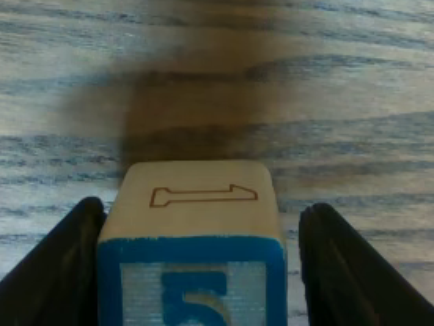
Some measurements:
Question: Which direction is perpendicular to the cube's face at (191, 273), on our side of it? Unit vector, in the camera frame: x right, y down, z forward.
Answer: (-0.02, 0.31, -0.95)

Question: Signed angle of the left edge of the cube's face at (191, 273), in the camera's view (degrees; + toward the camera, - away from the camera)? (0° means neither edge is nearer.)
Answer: -5

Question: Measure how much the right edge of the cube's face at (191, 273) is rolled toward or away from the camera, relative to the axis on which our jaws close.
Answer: toward by 1 degree

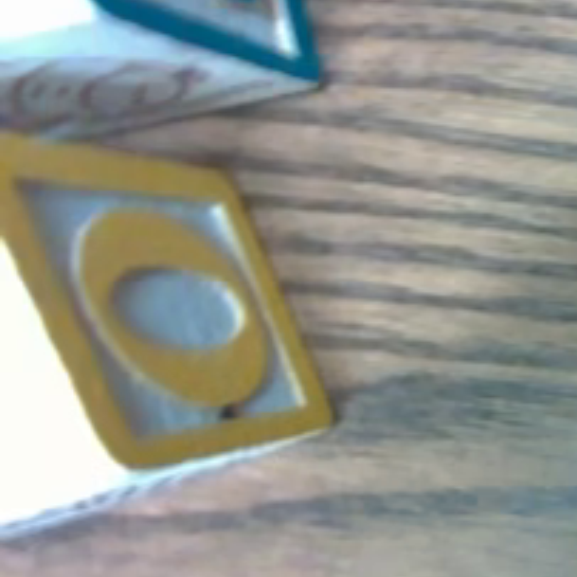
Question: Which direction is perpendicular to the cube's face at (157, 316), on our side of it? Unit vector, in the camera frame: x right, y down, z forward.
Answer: (0.75, -0.35, -0.55)

